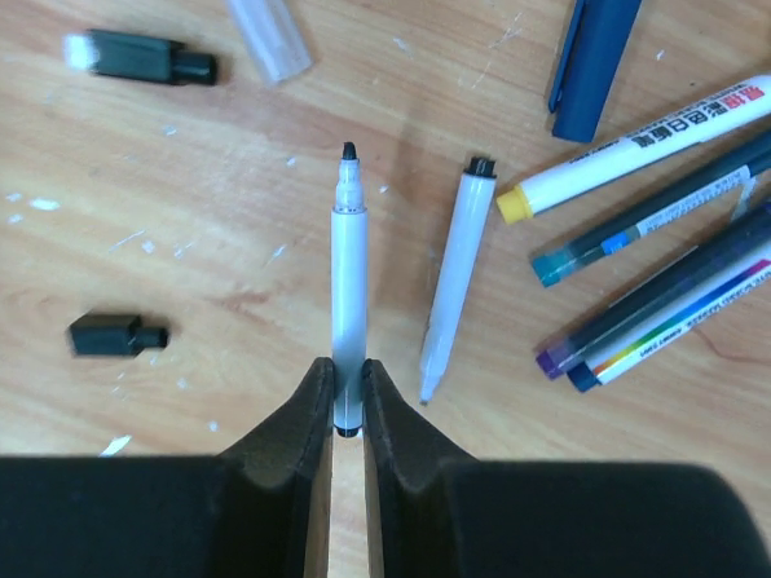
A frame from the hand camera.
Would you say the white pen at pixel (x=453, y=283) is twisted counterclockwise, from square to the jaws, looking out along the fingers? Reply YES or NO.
NO

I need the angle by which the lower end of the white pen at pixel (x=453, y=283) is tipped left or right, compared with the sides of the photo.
14 deg left

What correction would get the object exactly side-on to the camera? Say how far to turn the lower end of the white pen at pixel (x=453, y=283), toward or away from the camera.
Turn it 23 deg toward the camera

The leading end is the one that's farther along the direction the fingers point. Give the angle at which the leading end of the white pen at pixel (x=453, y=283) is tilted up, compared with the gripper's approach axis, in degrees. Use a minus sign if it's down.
67

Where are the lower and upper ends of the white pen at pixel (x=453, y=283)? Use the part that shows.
(x=423, y=403) and (x=484, y=158)

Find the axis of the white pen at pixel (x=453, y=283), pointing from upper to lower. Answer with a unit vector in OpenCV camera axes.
[-0.17, 0.90, 0.40]

